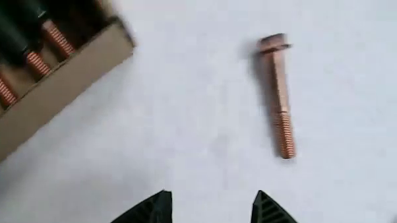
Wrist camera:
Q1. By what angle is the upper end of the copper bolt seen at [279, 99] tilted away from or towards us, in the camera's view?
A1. towards us by 1 deg

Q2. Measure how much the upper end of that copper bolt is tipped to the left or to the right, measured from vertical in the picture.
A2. to the left by 8 deg

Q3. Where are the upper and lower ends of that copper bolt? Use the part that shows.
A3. [271, 35] and [287, 158]

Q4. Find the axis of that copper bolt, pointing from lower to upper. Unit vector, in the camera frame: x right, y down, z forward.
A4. (-0.18, -0.98, -0.01)

